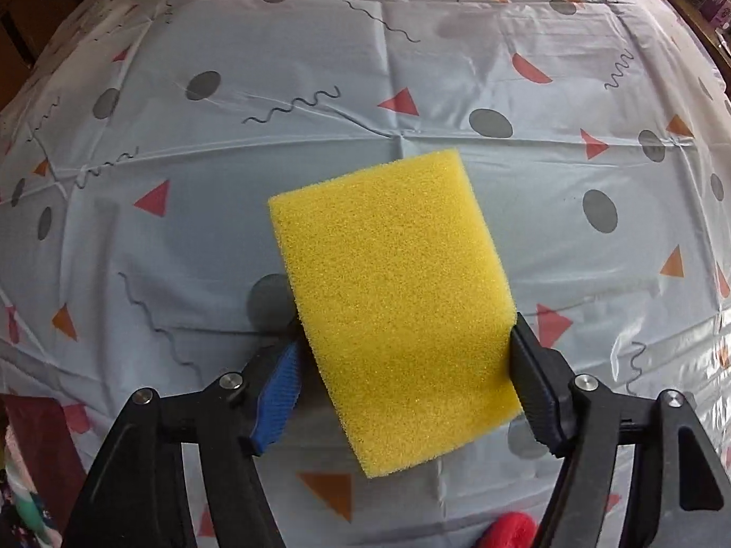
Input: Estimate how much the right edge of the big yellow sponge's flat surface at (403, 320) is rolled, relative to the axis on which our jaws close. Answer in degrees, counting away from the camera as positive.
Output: 7
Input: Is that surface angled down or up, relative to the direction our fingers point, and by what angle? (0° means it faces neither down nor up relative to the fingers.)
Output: 23° up
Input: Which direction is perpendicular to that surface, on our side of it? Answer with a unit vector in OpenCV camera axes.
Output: [0.01, 0.01, -1.00]
